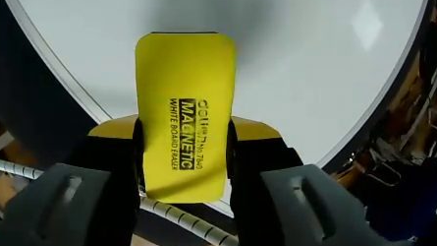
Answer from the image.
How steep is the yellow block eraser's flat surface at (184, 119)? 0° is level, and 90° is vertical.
3°
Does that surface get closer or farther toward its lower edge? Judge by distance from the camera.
farther
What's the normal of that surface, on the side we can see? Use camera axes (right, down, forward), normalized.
(0.13, 0.45, -0.88)
